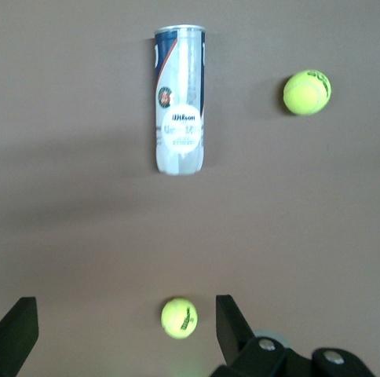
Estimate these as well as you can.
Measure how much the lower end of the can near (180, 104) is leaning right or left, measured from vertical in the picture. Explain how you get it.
Ends: lower (177, 175); upper (183, 25)
Result: Left by 2°.
